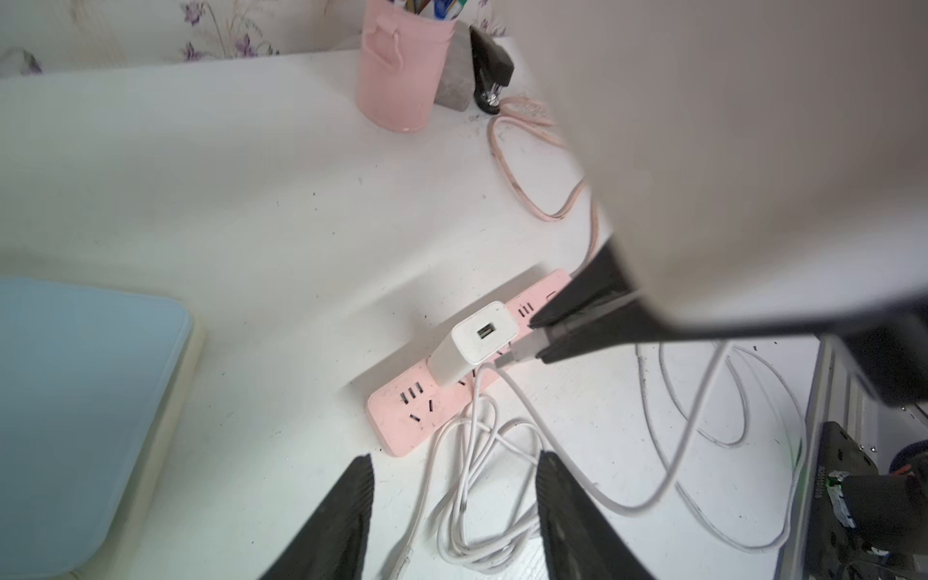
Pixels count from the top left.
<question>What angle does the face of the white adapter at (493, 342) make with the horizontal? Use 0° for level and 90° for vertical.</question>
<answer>0 deg.</answer>
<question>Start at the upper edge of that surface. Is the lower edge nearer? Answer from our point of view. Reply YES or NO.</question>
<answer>YES</answer>
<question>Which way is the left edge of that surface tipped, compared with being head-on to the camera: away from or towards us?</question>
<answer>Towards.</answer>
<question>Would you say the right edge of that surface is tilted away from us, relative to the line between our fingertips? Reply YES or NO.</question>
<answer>YES</answer>
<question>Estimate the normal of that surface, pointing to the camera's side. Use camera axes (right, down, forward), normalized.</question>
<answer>x=0.35, y=-0.46, z=-0.82</answer>
